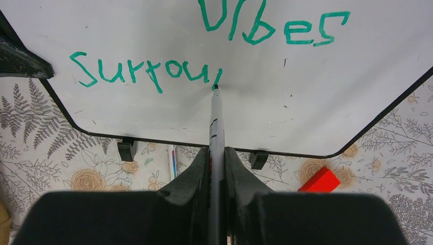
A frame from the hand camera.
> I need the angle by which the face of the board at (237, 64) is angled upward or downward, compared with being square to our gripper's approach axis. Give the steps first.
Normal (right, down, forward): x=-0.05, y=0.79, z=-0.61
Fingers: x=0.01, y=-0.76, z=0.65
Result: 3 degrees down.
